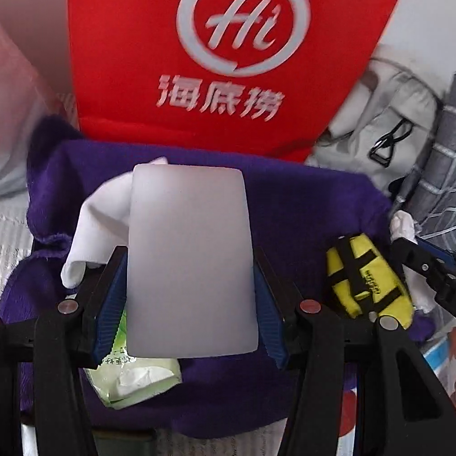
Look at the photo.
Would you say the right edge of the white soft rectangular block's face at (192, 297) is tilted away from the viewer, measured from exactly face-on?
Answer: Yep.
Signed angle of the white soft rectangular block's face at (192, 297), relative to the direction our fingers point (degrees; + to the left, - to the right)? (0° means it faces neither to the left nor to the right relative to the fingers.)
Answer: -8
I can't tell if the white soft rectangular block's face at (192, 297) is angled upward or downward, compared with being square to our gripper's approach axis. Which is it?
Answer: Upward.
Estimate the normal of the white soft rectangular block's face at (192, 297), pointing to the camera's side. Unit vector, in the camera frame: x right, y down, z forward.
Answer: (0.27, -0.15, -0.95)
